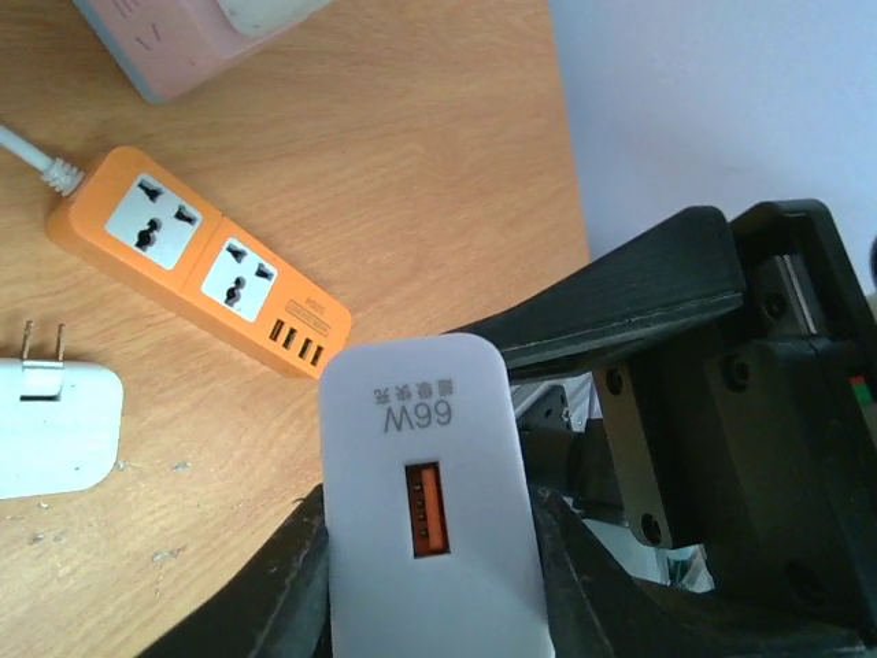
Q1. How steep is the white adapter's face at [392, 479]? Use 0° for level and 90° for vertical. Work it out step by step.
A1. Normal (right, down, forward): (0.05, -0.28, -0.96)
Up: (0.77, 0.00, -0.64)
Result: 50°.

